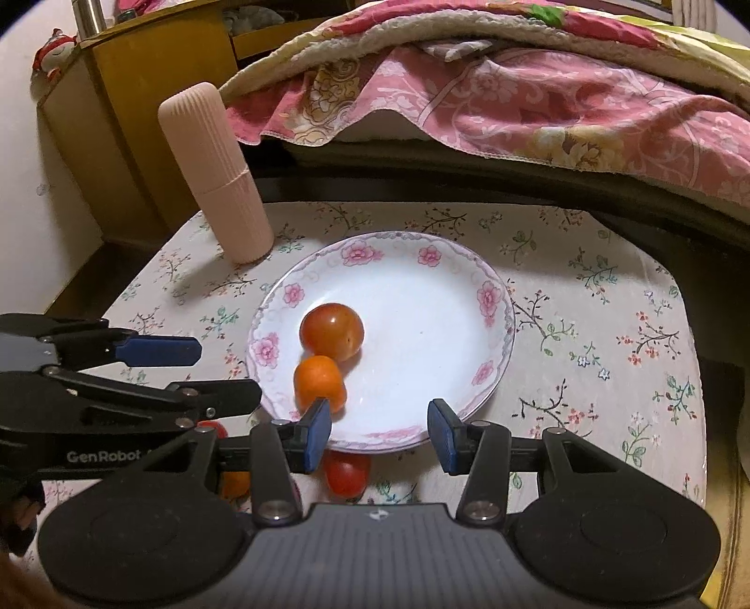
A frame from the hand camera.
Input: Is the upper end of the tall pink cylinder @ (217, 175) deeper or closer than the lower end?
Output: Closer.
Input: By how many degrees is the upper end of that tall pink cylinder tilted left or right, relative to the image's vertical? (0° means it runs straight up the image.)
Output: 26° left.
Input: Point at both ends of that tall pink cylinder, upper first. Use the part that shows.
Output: (179, 92) and (259, 258)
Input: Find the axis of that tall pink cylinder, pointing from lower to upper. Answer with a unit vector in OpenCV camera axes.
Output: (-0.19, -0.65, -0.74)
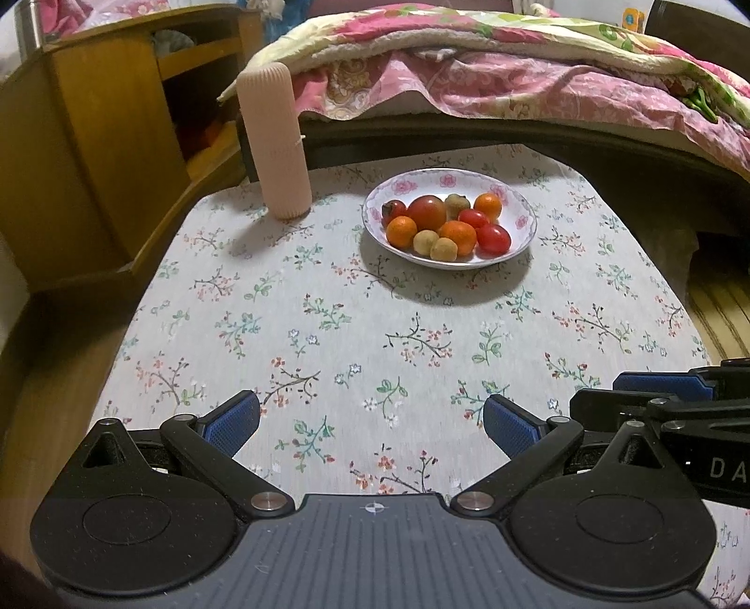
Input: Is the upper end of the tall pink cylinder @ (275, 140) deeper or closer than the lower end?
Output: Closer.
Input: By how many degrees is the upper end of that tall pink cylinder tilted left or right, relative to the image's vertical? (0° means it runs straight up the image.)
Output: 12° left.
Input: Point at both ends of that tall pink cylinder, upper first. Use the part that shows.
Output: (260, 64) and (293, 217)
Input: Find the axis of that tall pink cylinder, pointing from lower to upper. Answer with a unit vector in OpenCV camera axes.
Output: (-0.06, -0.66, -0.75)
